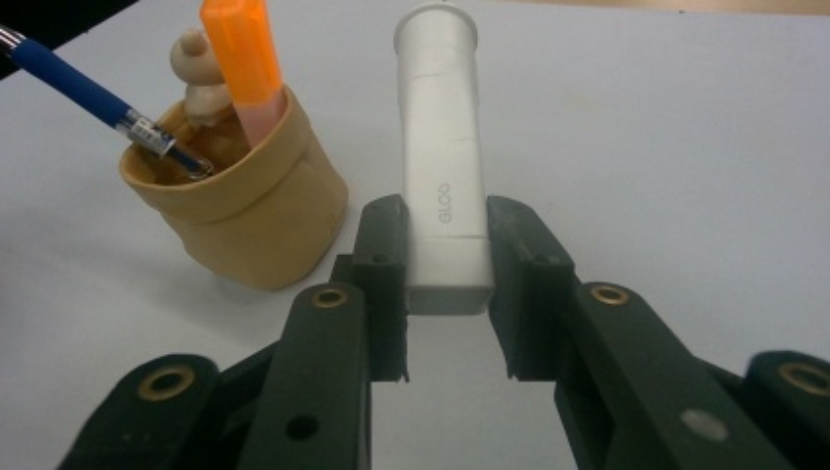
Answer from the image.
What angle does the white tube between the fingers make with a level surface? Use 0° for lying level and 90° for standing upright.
11°
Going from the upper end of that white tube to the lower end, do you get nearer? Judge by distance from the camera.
yes
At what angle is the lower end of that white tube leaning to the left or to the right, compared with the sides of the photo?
right by 3°
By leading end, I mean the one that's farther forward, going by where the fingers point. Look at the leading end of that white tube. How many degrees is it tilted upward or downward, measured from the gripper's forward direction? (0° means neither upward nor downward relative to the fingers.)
up by 44°
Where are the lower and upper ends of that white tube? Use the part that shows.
<451, 313> and <434, 3>
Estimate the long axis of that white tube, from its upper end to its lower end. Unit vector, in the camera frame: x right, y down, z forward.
[0.01, 0.88, -0.47]
